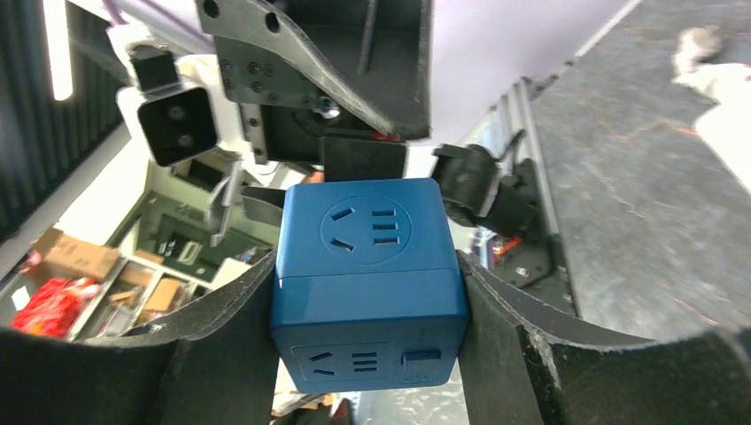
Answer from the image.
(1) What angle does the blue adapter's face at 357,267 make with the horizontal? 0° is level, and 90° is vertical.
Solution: 59 degrees
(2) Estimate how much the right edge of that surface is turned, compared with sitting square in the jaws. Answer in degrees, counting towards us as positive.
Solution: 1
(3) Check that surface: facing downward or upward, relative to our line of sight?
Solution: up
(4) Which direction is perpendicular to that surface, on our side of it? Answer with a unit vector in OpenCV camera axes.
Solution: (-0.01, -0.72, -0.70)
